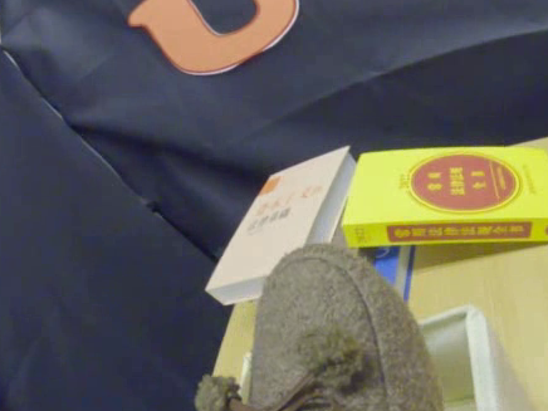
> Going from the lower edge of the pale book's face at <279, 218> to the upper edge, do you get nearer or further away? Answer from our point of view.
further away
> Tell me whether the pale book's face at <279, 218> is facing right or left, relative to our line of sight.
left
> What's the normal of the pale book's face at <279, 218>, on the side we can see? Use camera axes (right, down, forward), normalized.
x=-0.59, y=-0.72, z=-0.38
